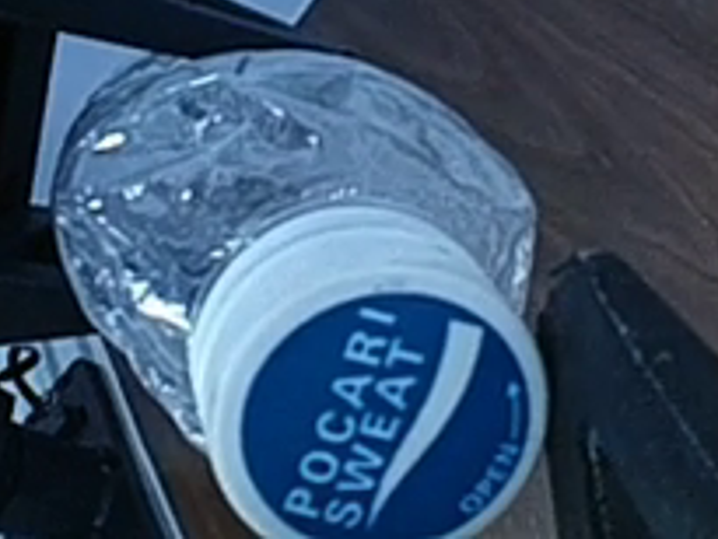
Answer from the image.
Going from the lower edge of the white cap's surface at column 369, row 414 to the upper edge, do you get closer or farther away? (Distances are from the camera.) closer
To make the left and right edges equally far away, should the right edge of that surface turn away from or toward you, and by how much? turn it 6 degrees toward me
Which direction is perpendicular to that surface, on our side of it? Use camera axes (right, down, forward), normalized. x=0.09, y=0.28, z=-0.96
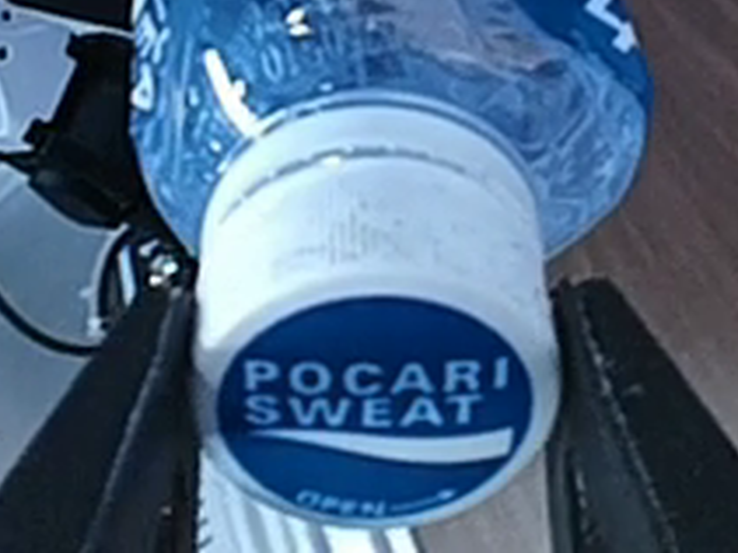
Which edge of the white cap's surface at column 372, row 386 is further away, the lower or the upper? lower
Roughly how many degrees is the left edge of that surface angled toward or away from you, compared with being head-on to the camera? 1 degree toward
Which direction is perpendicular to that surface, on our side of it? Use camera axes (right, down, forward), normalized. x=0.01, y=0.60, z=-0.80
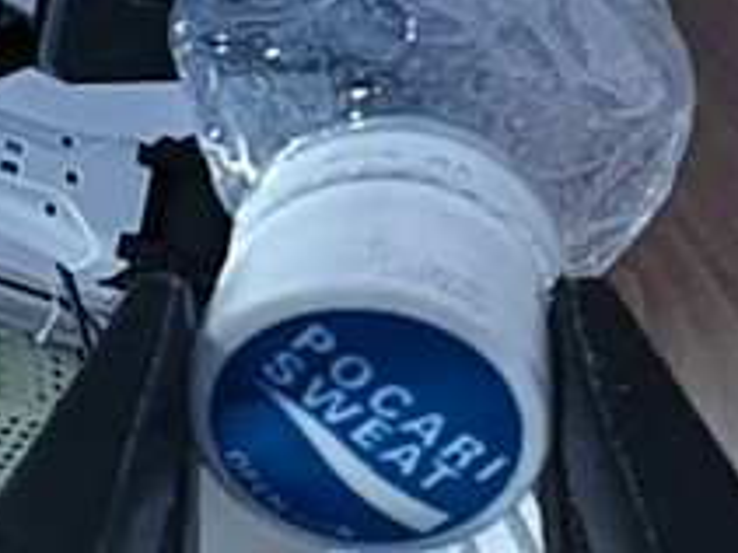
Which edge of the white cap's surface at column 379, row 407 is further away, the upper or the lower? lower
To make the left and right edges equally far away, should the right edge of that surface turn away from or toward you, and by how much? turn it 7 degrees away from me
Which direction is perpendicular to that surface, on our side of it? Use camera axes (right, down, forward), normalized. x=-0.11, y=0.46, z=-0.88
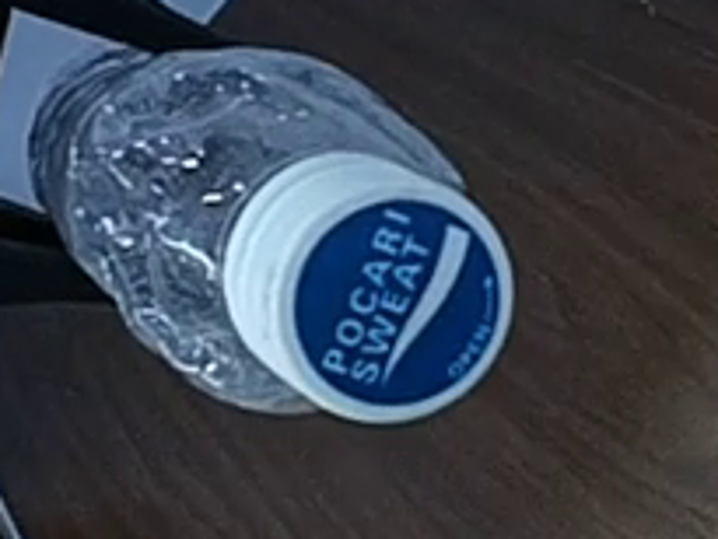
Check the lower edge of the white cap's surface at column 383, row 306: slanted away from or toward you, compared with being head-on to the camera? away
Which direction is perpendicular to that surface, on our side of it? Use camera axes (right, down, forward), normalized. x=0.27, y=0.24, z=-0.93
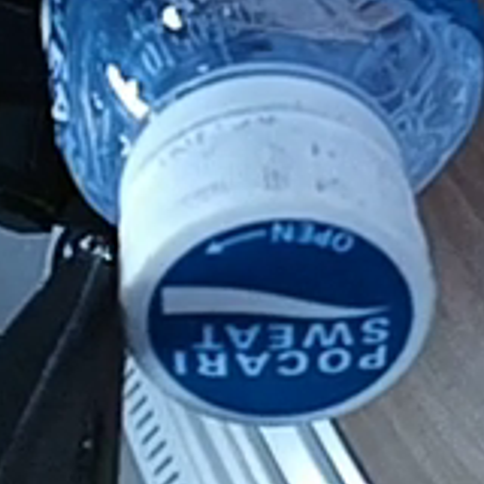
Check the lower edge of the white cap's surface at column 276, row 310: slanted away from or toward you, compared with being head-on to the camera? away
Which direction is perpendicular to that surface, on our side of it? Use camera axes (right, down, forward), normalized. x=0.05, y=0.56, z=-0.83
